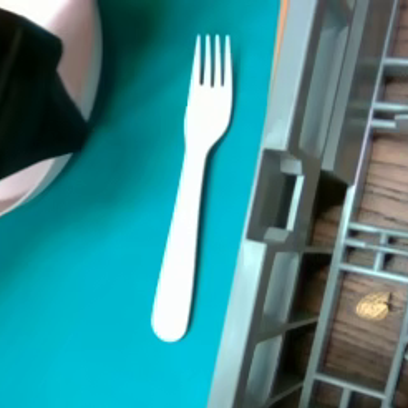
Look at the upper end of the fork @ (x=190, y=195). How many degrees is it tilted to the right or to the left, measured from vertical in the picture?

11 degrees right

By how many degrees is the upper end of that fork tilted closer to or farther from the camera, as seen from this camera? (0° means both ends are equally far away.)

1 degree farther

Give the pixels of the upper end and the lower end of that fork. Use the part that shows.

(x=221, y=35) and (x=162, y=340)

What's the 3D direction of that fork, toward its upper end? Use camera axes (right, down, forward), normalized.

(0.19, -0.98, 0.01)

